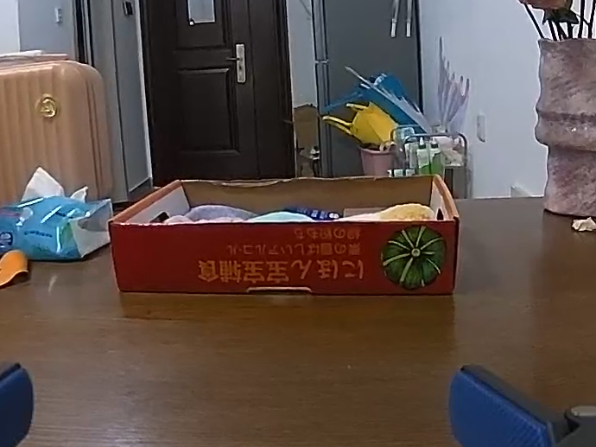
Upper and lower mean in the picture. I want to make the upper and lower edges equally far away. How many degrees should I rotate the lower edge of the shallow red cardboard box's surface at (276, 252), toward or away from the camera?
turn it toward the camera by 20°

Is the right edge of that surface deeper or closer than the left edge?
closer

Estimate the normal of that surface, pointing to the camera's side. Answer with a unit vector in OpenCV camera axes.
x=-0.13, y=0.29, z=-0.95

